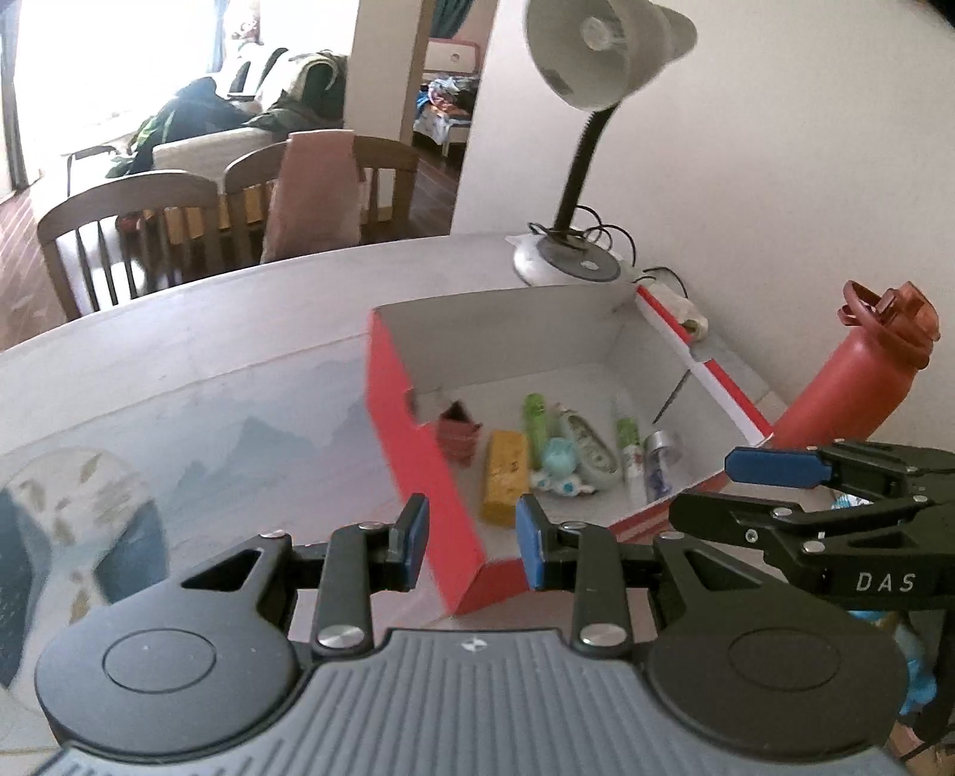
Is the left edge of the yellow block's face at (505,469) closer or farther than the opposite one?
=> Closer.
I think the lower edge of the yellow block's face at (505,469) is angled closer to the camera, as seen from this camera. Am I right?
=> Yes.
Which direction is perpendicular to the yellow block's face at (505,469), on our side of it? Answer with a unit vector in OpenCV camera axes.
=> (0.17, -0.69, -0.70)
